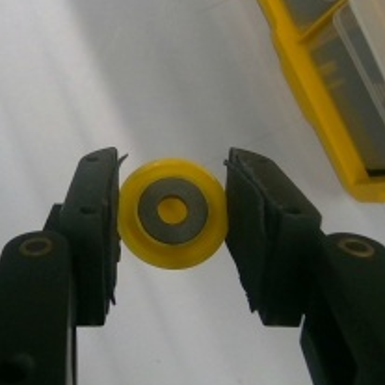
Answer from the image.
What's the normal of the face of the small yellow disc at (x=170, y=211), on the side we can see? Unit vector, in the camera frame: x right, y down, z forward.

(0.07, 0.12, -0.99)

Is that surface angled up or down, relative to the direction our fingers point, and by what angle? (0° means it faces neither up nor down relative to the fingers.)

13° up

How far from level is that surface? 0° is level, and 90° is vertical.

9°

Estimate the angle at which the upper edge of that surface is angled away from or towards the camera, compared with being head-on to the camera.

10° towards

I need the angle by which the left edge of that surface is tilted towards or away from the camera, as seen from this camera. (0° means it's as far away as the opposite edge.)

1° towards

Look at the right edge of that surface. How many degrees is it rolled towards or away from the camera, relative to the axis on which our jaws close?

3° towards

